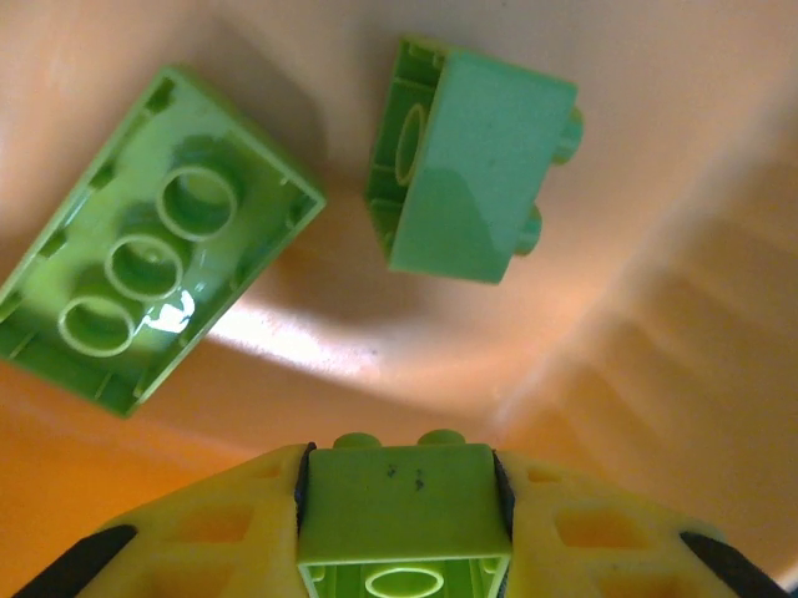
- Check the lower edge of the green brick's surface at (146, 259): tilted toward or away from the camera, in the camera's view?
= away
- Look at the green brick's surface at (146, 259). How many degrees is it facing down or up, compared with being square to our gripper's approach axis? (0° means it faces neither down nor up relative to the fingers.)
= down by 3°
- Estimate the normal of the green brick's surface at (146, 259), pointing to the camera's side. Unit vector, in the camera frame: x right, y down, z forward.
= (0.18, 0.49, -0.85)
